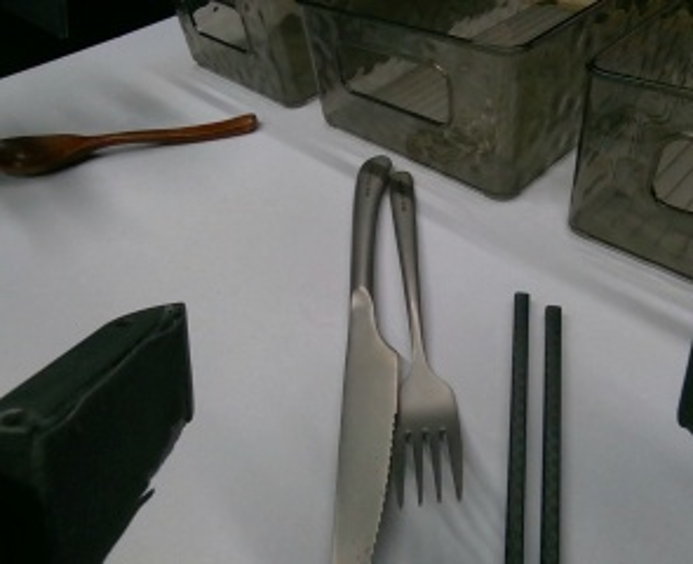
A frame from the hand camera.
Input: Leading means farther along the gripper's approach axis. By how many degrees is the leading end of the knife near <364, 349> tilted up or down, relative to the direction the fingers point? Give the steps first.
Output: Ends: upper <363, 155>; lower <366, 563>
Axis, lower to upper (right, down, forward): [0.02, -0.69, 0.72]
Fingers: [0.06, -0.31, 0.95]
Result: 26° up.
